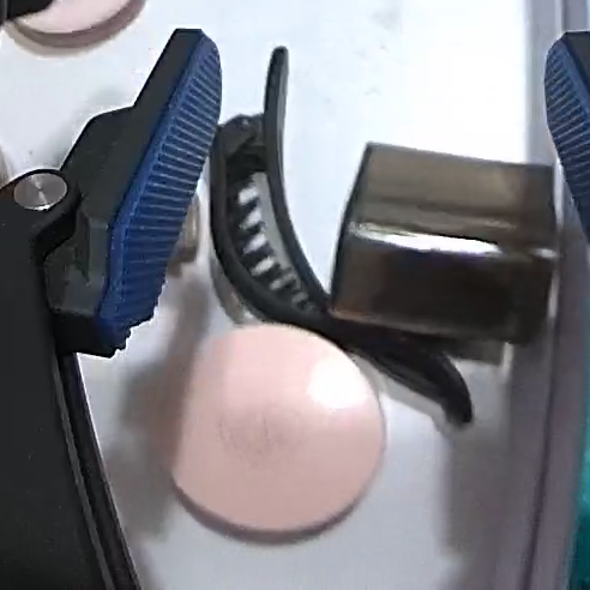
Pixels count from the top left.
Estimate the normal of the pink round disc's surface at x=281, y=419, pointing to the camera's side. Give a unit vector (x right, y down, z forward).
(-0.14, -0.10, -0.98)
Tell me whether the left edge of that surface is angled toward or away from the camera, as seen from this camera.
Away from the camera.
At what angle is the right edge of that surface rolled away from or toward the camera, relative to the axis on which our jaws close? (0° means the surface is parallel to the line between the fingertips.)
2° toward the camera.
